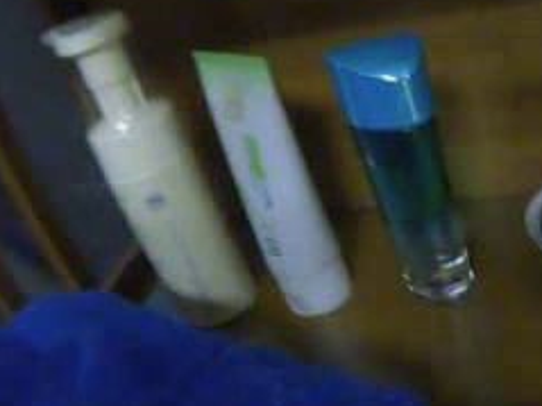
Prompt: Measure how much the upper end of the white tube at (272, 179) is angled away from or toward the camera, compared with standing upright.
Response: Away from the camera by 5°.

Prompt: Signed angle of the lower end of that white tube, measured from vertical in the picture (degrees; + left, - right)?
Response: -21

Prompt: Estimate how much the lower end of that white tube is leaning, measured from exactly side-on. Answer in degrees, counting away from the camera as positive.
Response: 22

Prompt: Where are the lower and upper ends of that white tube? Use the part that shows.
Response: (326, 312) and (225, 44)

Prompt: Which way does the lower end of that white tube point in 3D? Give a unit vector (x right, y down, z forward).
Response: x=0.31, y=0.86, z=0.39

